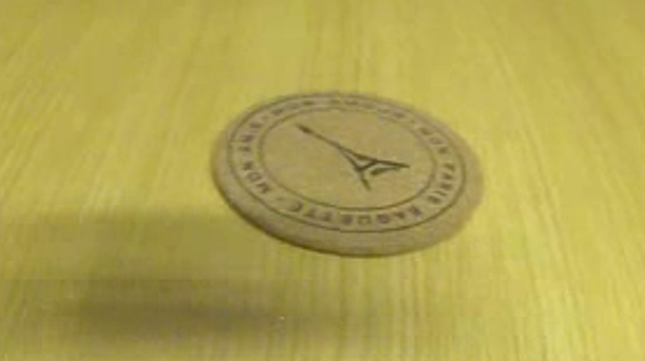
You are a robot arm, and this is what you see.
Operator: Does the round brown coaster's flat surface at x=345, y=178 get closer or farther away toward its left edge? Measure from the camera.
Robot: Closer.
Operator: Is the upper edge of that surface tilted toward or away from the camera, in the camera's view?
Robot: Away from the camera.
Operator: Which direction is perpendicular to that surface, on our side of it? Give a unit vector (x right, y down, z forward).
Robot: x=0.07, y=-0.75, z=-0.66
